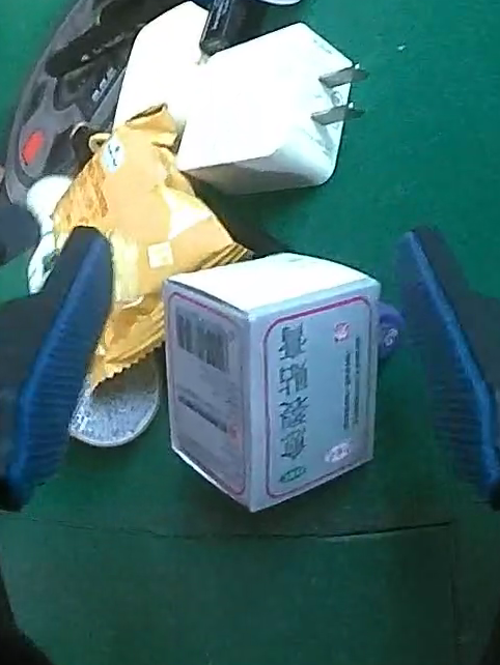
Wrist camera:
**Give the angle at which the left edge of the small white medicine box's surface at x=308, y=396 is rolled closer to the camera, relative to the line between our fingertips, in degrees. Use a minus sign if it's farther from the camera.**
31

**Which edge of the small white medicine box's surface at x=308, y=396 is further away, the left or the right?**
the right edge

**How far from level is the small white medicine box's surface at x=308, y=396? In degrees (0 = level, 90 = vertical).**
85 deg

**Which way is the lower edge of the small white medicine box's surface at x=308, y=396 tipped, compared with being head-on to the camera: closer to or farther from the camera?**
farther from the camera

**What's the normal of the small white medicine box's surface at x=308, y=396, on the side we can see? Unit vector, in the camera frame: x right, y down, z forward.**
(0.51, 0.34, -0.79)

